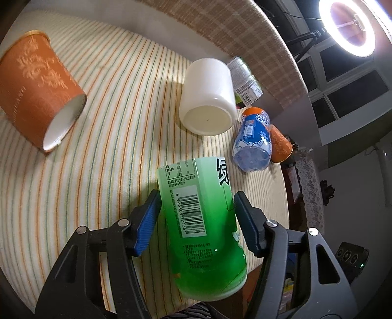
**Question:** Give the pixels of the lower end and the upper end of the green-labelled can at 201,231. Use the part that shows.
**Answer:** 212,300 and 191,159

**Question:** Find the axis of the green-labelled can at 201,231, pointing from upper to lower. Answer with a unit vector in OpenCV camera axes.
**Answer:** [0.14, 0.96, -0.23]

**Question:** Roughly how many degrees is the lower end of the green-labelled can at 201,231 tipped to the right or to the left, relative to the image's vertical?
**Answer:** 8 degrees right

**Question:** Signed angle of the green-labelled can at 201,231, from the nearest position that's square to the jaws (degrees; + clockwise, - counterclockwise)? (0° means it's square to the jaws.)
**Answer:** -9

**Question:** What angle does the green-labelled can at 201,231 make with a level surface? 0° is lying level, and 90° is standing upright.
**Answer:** 3 degrees

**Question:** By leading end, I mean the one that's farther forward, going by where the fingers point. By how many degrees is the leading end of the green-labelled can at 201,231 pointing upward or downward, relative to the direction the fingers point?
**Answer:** 60 degrees up

